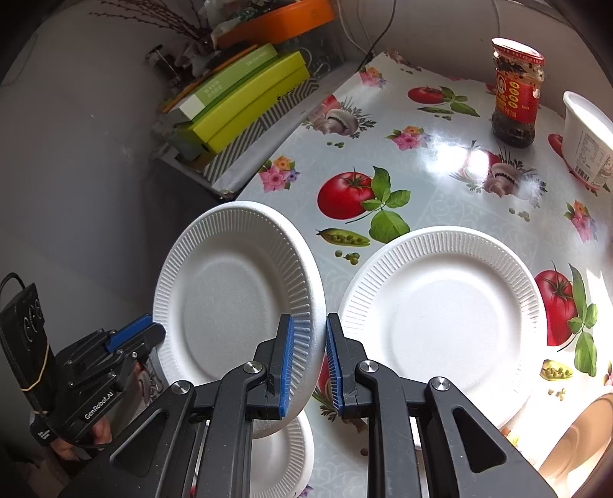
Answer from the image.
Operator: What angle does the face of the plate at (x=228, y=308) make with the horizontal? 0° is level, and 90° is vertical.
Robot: 16 degrees
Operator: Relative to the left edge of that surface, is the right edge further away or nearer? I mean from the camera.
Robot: Nearer
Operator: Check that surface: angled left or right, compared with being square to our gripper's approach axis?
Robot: Left
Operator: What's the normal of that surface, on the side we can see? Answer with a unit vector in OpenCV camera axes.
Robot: x=-0.44, y=-0.19, z=-0.88
